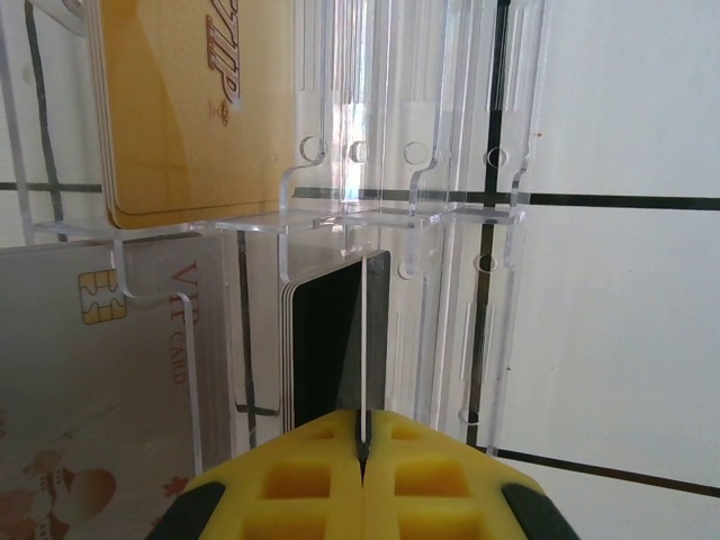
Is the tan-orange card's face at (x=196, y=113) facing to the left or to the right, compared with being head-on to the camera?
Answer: right
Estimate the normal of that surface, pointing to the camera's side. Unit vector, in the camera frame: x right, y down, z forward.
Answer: x=0.86, y=0.15, z=-0.48
